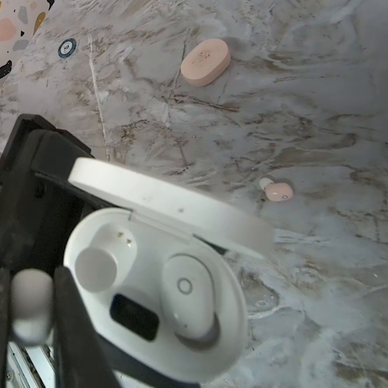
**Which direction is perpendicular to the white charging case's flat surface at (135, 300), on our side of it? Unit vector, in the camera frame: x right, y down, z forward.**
x=-0.02, y=-0.18, z=-0.98

